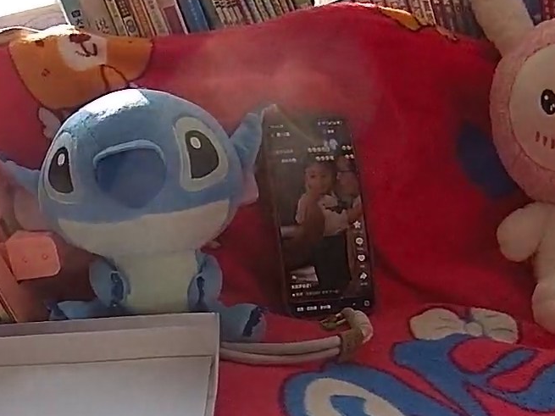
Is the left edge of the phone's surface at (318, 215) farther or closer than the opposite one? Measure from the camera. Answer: closer
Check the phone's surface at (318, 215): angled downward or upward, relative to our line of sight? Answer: upward
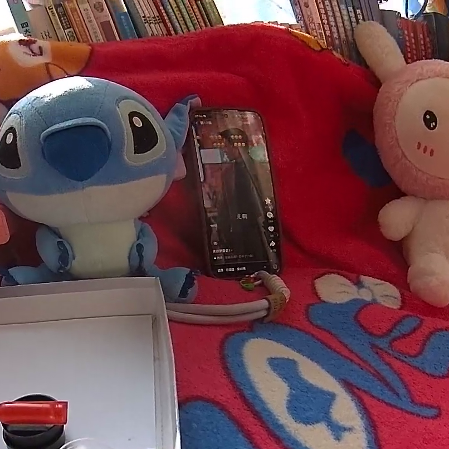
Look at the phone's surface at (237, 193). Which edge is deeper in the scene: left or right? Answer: the right edge
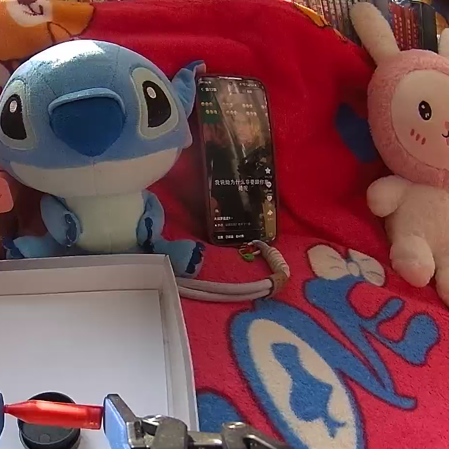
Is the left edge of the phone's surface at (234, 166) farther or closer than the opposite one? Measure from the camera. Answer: closer
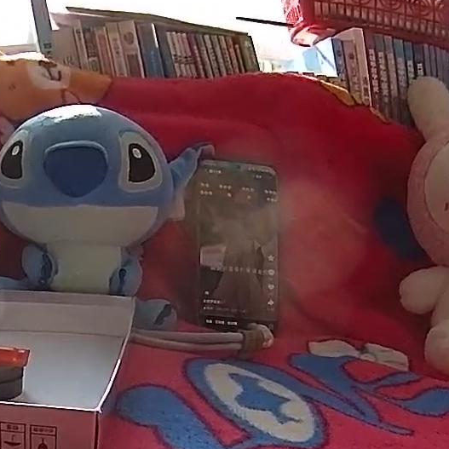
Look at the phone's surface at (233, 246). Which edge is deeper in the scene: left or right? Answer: the right edge
